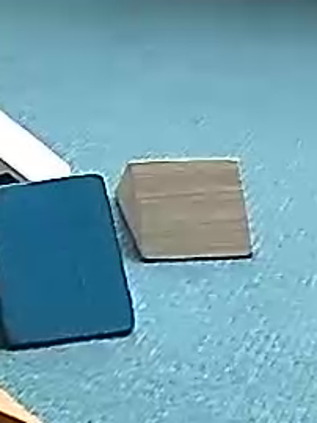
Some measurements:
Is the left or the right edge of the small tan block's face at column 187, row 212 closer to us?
left
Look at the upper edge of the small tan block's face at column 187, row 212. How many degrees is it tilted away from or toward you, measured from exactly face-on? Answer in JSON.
{"direction": "away", "degrees": 17}
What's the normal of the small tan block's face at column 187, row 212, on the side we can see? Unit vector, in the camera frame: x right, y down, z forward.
[0.14, -0.30, -0.95]
